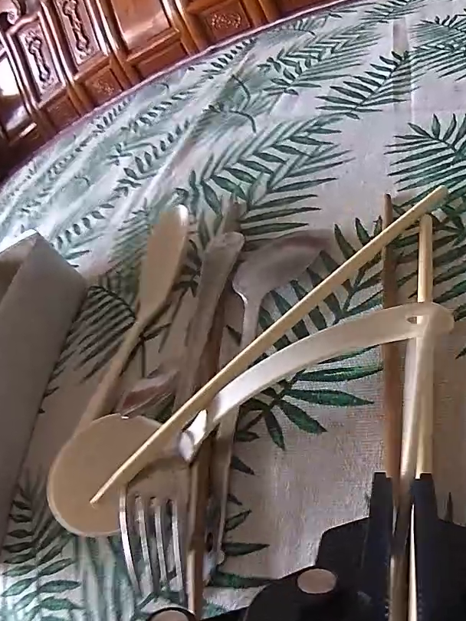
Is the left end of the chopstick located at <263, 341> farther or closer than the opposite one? closer
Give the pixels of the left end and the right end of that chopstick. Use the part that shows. <95, 507> and <446, 190>
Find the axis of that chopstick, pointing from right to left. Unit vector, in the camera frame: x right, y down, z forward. [-0.75, 0.63, -0.21]
